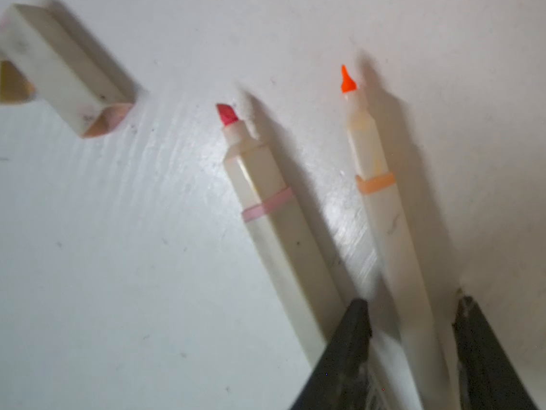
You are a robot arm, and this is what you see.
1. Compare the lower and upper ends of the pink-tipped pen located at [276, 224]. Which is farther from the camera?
lower
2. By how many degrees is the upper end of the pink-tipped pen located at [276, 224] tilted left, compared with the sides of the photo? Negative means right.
24
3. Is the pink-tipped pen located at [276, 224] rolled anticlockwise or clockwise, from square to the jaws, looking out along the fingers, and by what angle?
22 deg anticlockwise
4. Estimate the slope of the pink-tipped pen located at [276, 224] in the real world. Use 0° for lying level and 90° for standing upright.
1 deg
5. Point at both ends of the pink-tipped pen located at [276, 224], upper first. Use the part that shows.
[223, 103] and [332, 351]
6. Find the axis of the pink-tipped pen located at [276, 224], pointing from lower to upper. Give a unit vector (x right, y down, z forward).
[-0.42, -0.89, -0.16]
